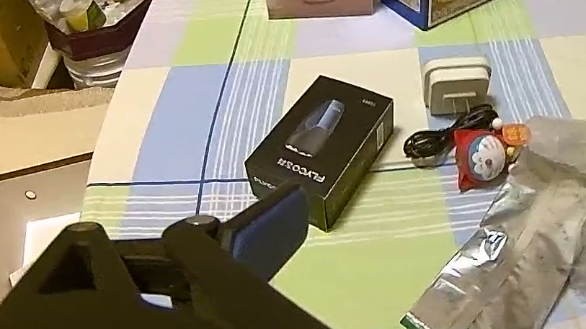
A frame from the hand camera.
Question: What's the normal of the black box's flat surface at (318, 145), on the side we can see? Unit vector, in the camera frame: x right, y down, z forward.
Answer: x=-0.14, y=-0.63, z=-0.76

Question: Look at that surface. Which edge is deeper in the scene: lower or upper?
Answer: Upper.

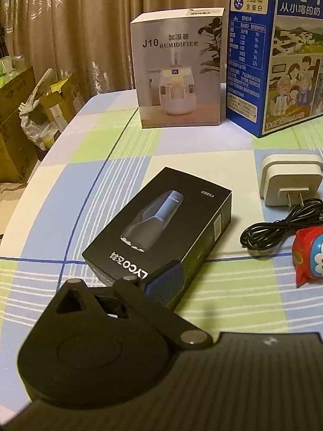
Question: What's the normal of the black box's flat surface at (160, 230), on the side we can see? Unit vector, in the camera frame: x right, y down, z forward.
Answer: x=-0.18, y=-0.64, z=-0.74

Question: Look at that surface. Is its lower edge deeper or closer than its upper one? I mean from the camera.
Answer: Closer.

